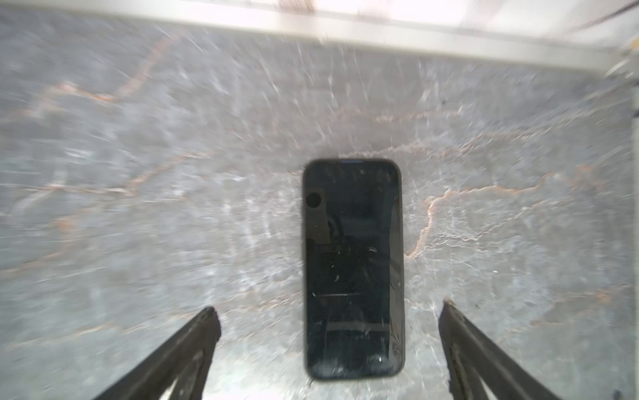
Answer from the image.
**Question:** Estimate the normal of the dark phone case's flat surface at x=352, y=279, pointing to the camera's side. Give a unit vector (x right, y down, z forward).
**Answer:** x=-0.02, y=-0.02, z=-1.00

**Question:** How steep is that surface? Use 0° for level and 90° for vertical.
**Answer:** 4°

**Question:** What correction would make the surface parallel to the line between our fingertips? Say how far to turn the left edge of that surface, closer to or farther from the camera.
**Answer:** 0°

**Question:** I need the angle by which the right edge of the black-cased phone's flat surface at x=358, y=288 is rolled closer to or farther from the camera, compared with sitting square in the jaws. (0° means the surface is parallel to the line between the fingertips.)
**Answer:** 0°

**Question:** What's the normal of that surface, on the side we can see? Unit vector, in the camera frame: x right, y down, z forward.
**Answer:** x=-0.03, y=-0.02, z=-1.00

